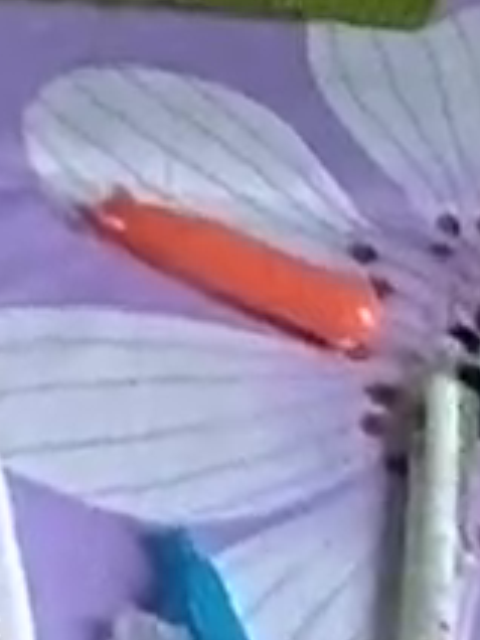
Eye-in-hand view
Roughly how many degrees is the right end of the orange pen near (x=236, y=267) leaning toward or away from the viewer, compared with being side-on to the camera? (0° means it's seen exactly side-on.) 10 degrees toward the viewer
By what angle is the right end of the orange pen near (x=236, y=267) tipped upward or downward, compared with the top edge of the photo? 23 degrees downward
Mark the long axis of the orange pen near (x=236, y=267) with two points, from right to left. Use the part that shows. (x=381, y=329) and (x=90, y=205)
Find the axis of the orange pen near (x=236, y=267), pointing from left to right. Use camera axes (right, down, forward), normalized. [0.90, 0.39, -0.17]
